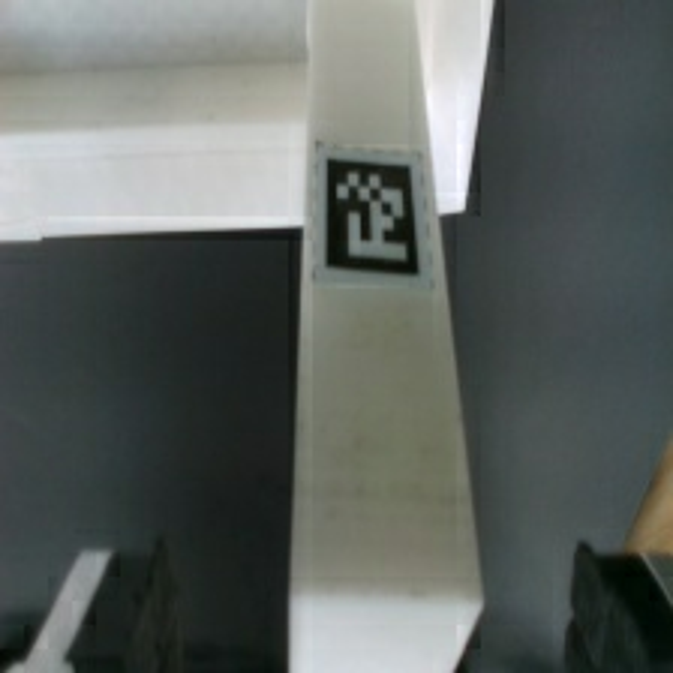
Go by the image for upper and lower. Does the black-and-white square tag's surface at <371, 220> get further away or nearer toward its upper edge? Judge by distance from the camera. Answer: Further away.
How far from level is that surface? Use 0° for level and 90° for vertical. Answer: 85°.
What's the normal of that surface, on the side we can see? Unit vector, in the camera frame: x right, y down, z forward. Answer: x=0.06, y=-0.64, z=-0.77
